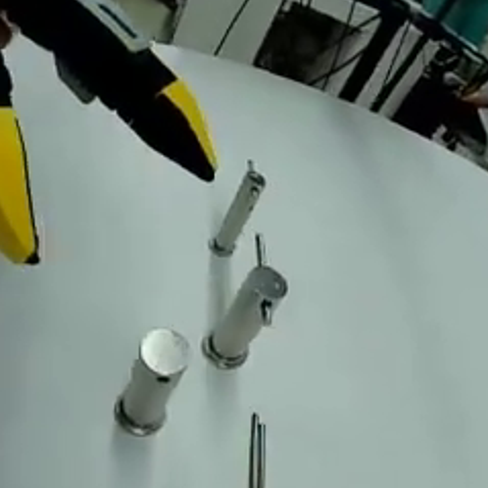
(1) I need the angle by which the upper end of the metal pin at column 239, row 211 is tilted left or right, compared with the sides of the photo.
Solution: 27 degrees right
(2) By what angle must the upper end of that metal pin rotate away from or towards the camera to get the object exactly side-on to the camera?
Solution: Turn it 37 degrees away from the camera
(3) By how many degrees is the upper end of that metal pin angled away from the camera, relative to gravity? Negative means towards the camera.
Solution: 1
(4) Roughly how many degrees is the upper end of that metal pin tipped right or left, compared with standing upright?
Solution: 0 degrees
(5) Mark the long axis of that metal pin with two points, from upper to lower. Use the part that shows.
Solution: column 262, row 167 and column 217, row 255
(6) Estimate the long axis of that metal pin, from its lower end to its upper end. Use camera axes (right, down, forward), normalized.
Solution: (0.37, -0.67, -0.64)
